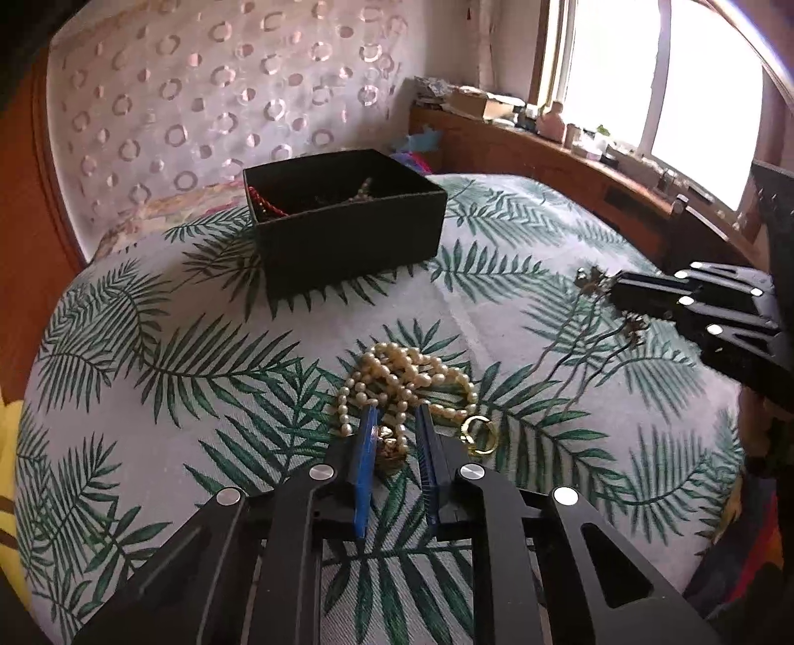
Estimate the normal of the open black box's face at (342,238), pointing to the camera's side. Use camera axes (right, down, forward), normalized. (0.47, 0.67, -0.58)
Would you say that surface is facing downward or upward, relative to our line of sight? Down
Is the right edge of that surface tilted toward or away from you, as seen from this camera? Away
